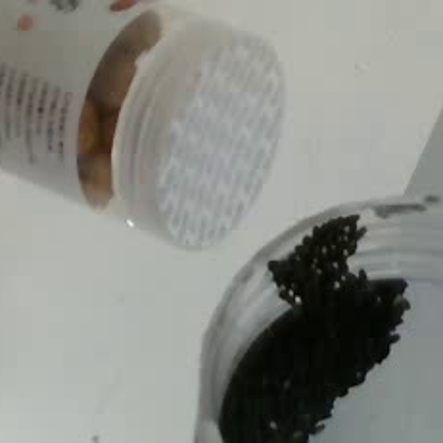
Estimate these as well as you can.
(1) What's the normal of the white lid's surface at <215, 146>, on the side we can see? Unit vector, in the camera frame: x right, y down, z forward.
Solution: x=0.81, y=0.35, z=-0.48
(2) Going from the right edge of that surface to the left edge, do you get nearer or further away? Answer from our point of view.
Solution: nearer
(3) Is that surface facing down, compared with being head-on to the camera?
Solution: yep
